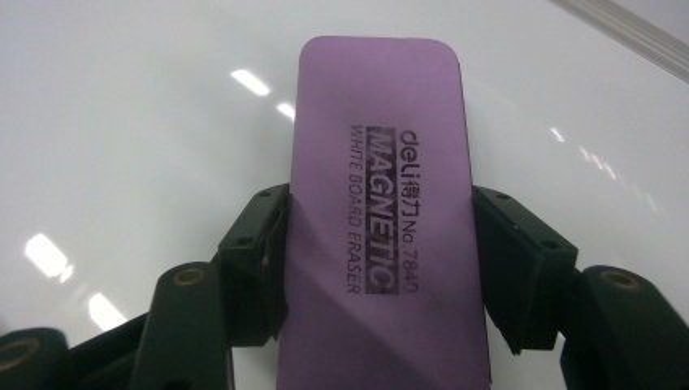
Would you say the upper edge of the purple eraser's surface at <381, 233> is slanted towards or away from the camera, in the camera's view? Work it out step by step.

Normal (right, down, forward): x=-0.01, y=-0.26, z=-0.97
Result: Away.

